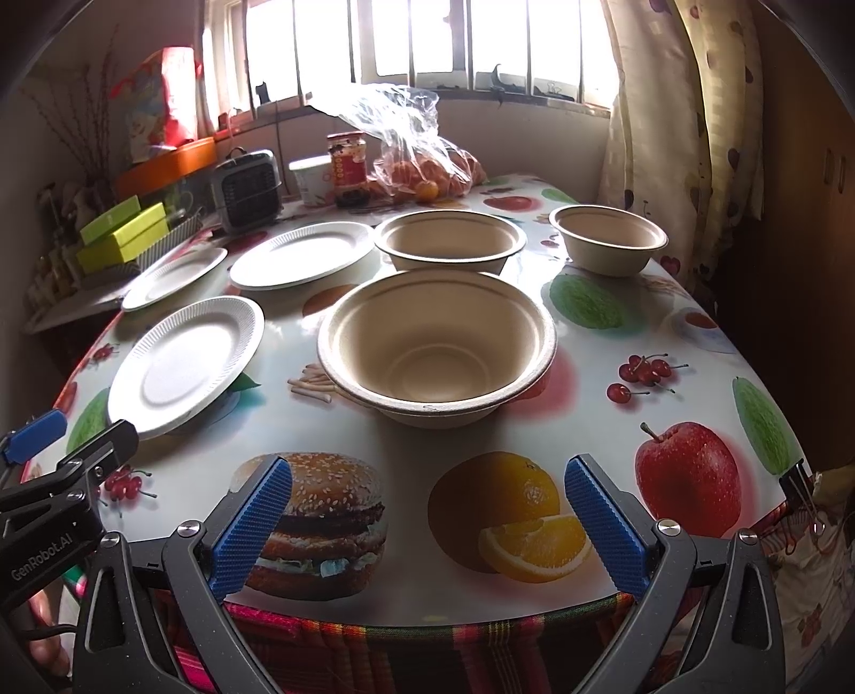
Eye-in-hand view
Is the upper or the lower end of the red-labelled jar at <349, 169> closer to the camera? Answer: upper
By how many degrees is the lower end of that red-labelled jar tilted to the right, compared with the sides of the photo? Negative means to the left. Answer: 5
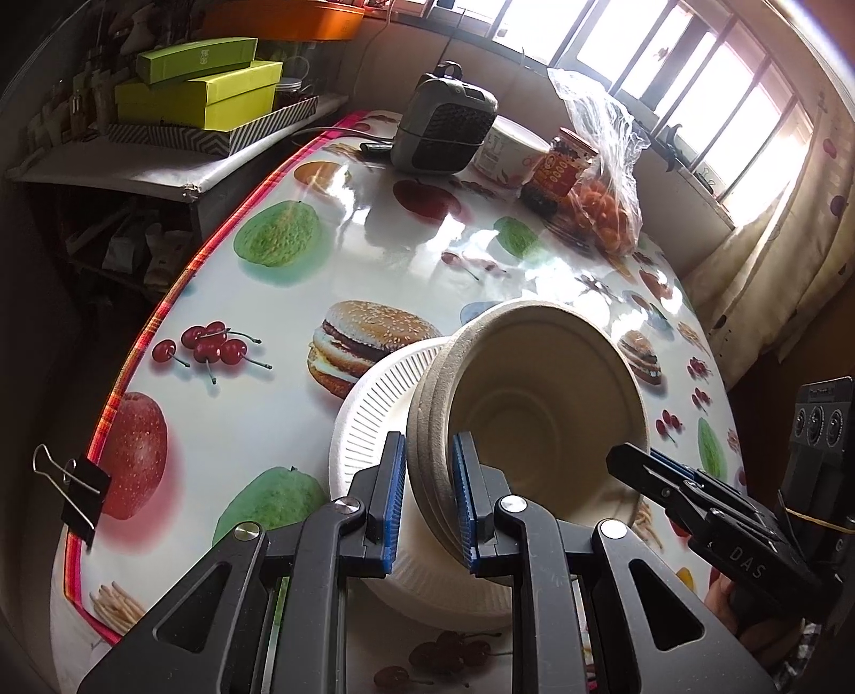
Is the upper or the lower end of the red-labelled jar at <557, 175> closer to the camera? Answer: upper
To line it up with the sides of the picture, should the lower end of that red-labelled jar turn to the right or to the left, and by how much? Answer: turn it right by 31 degrees
